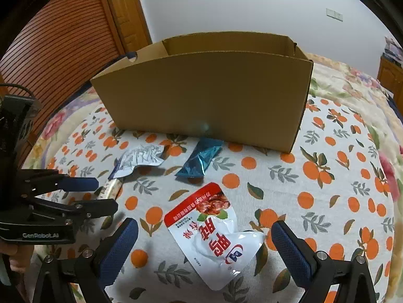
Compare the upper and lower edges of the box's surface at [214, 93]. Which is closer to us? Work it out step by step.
Normal (right, down, forward): (-0.34, 0.75, -0.57)
Result: The upper edge.
